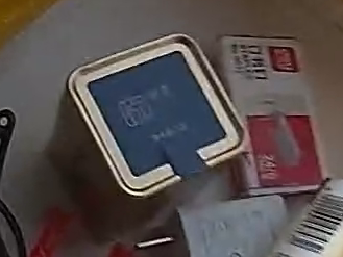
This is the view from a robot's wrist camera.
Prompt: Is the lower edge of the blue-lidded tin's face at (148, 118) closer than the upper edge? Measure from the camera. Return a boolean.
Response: True

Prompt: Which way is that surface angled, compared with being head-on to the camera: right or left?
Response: Right

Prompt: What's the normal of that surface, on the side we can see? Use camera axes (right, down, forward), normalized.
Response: (0.27, -0.40, -0.88)

